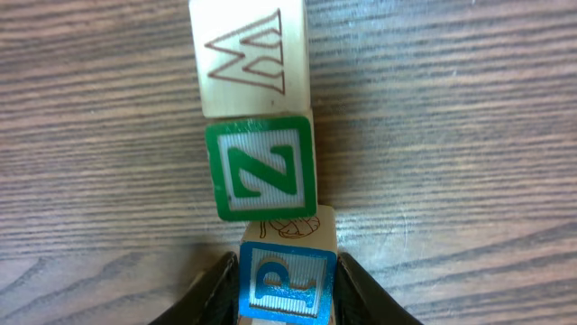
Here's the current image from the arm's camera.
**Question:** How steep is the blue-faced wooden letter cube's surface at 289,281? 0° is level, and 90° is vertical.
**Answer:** 11°.

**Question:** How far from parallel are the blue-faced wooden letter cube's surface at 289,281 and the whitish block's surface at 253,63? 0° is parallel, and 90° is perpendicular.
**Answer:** 11°.

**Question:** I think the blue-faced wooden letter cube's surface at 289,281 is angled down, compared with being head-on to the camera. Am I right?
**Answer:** Yep.

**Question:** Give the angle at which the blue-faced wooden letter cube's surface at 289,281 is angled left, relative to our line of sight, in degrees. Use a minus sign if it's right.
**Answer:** 4

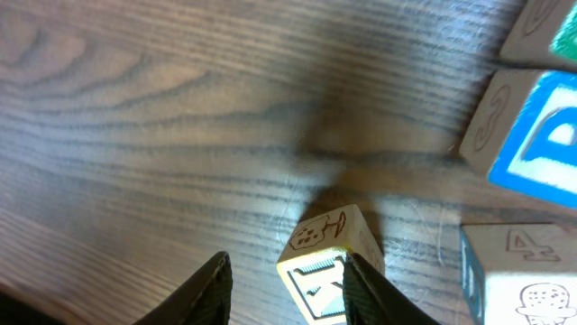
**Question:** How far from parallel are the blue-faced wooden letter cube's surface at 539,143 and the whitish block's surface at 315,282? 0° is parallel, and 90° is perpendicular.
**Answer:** 1°.

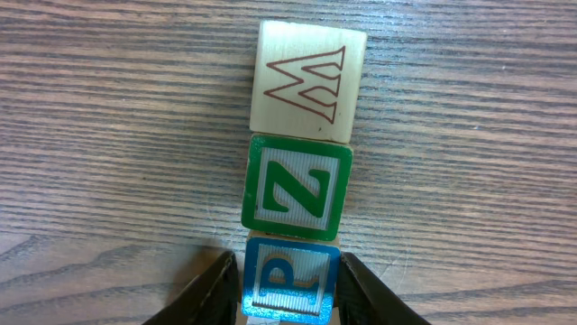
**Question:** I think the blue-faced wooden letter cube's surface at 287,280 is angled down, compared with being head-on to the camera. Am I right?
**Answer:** Yep.

